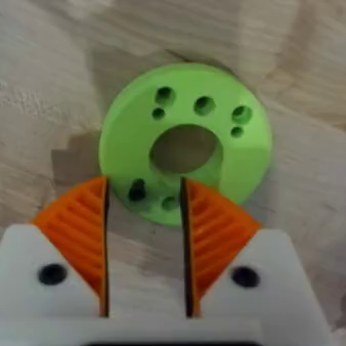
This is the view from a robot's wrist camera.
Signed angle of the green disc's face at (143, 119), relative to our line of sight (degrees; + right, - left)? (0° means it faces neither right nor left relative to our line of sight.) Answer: 2
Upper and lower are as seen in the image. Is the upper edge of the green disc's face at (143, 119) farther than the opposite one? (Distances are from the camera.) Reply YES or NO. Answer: NO
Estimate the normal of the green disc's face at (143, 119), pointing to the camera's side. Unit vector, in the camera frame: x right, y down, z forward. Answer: x=0.10, y=0.48, z=-0.87
